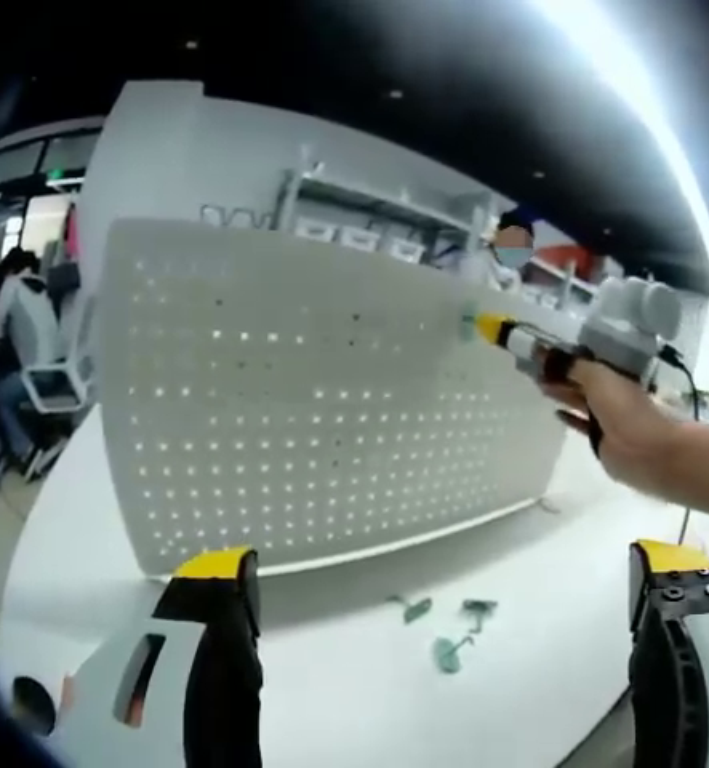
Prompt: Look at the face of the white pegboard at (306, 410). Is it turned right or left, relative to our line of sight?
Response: Right

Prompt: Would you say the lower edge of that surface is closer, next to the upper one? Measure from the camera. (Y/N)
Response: N

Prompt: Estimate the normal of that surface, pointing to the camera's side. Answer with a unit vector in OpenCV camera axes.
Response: [0.39, 0.30, -0.87]

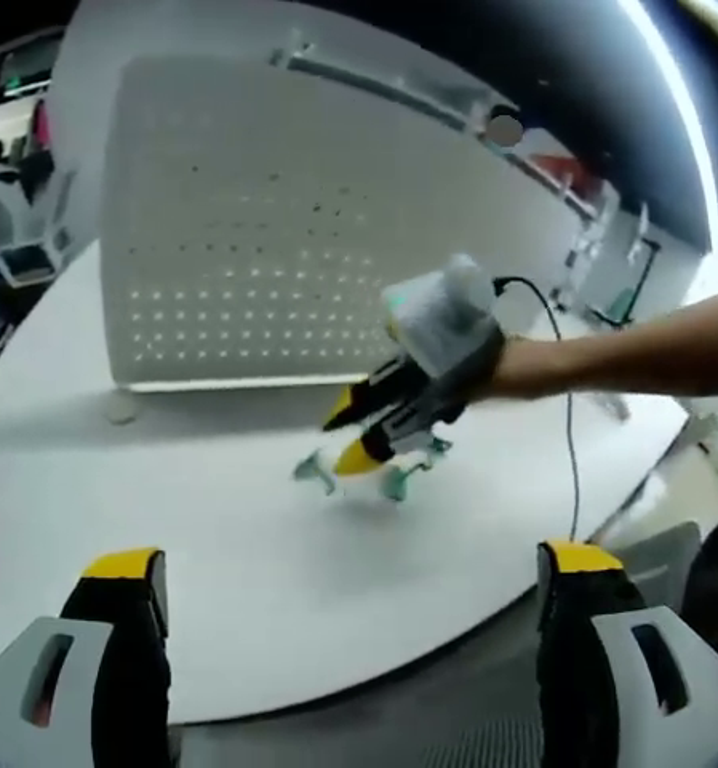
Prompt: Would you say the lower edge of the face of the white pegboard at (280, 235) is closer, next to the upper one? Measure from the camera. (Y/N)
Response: N

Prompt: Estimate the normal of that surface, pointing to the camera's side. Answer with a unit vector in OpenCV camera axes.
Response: [0.42, 0.61, -0.67]

